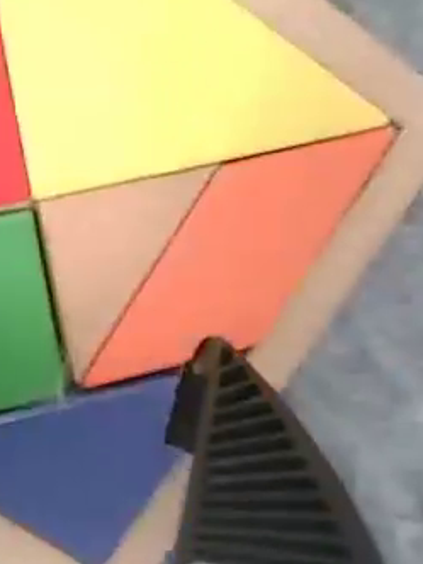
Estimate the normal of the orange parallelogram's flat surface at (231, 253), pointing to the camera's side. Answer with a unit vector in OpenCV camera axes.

[0.40, 0.17, -0.90]

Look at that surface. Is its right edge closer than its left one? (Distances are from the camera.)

no

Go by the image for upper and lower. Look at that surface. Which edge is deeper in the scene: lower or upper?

lower

